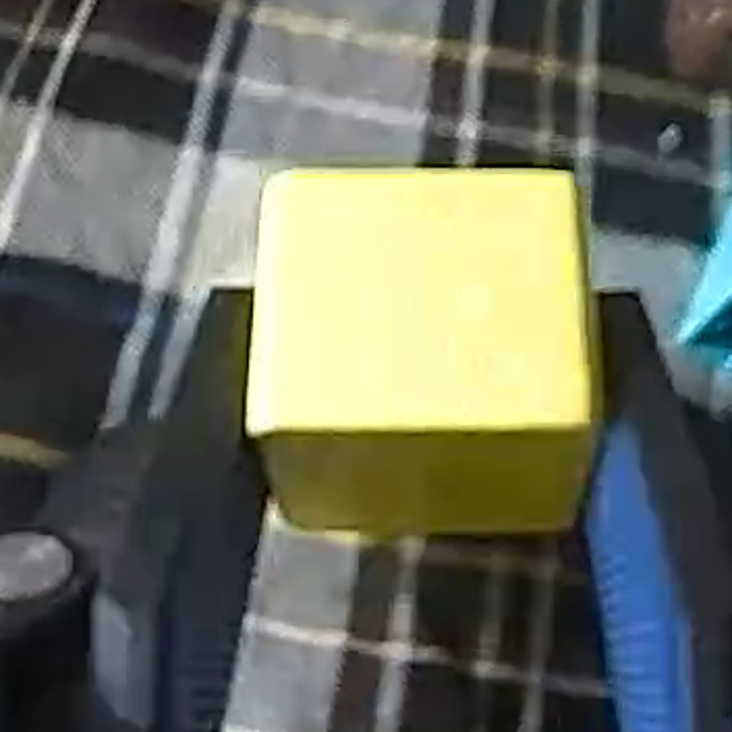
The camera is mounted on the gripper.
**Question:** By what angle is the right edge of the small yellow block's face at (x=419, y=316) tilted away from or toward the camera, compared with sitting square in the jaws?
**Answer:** 4° toward.

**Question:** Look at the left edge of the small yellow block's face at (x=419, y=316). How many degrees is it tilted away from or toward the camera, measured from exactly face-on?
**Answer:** 3° away.

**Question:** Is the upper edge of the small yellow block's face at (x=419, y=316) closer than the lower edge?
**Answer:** No.

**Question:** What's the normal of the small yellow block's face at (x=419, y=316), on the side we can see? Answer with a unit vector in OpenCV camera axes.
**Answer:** (-0.09, -0.35, -0.93)

